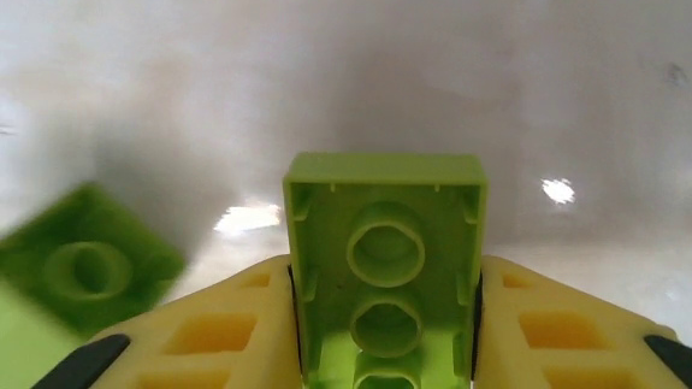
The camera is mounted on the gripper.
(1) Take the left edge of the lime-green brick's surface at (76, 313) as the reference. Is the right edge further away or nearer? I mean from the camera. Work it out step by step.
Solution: Normal (right, down, forward): [0.74, -0.50, -0.44]
Result: further away
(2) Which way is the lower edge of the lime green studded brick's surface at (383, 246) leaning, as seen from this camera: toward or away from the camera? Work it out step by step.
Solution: Normal (right, down, forward): [-0.11, 0.40, -0.91]
Result: away from the camera
